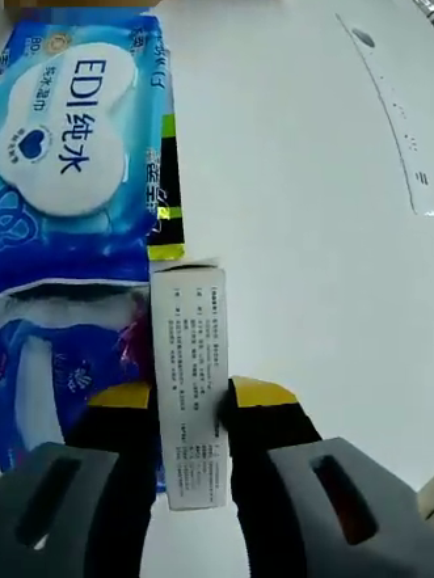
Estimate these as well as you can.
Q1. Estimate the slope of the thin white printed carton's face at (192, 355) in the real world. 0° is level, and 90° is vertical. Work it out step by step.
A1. Normal (right, down, forward): x=0.16, y=0.03, z=-0.99
Up: x=0.28, y=0.04, z=-0.96
Result: 7 deg

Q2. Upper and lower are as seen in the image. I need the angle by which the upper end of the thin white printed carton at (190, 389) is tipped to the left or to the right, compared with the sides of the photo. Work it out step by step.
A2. Ends: upper (184, 266); lower (197, 510)
Result: 3 deg left

